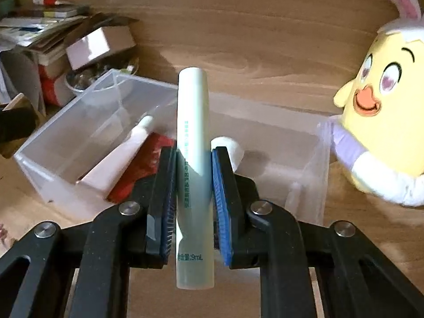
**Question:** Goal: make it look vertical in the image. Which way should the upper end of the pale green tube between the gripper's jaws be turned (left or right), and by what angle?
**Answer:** Turn it right by 2°

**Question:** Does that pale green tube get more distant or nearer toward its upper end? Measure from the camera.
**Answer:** More distant

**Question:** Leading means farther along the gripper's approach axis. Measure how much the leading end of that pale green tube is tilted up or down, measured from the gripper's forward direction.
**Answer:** Up by 41°

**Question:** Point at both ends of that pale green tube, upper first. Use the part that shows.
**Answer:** 191,67 and 197,289

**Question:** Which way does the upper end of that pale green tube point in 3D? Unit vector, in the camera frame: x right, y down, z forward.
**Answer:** x=-0.06, y=-0.94, z=0.33

